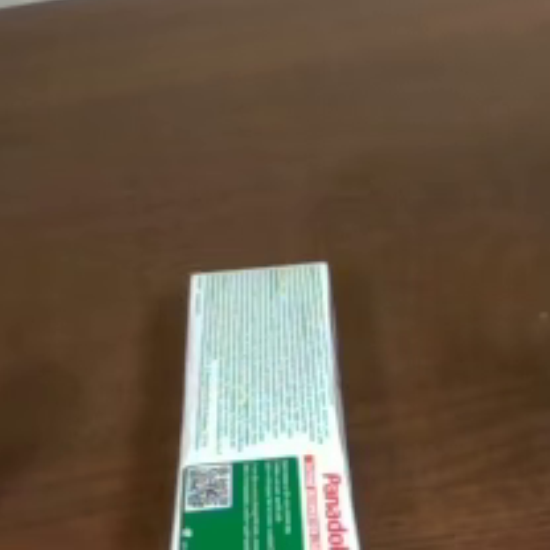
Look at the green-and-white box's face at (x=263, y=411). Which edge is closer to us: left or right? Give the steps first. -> Normal (right, down, forward): x=-0.15, y=-0.74, z=-0.65
Result: The right edge
